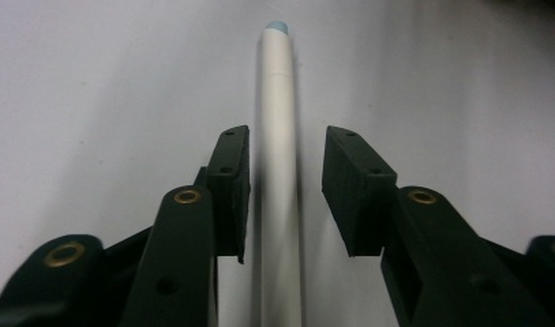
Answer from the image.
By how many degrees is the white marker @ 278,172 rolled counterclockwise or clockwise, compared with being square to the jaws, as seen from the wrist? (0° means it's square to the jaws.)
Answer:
CCW by 1 deg
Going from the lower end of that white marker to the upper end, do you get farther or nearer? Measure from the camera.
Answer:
Farther
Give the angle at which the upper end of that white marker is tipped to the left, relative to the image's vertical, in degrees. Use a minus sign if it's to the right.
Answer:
2
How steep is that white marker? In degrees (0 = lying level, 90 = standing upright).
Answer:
1 deg
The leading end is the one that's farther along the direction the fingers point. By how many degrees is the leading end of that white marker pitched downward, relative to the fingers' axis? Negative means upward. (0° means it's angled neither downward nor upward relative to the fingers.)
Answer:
-55
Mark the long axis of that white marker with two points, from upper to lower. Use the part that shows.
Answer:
273,22 and 282,326
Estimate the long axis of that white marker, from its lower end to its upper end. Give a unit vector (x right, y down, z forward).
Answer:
x=-0.03, y=-0.95, z=0.31
